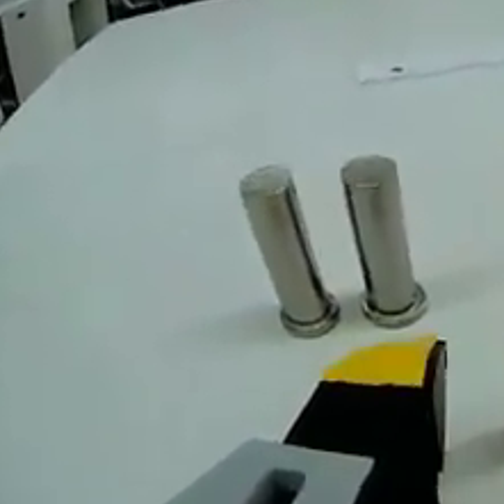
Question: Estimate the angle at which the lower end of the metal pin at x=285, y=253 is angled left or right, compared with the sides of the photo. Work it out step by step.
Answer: Ends: lower x=318, y=335; upper x=259, y=169
Result: 20° right.

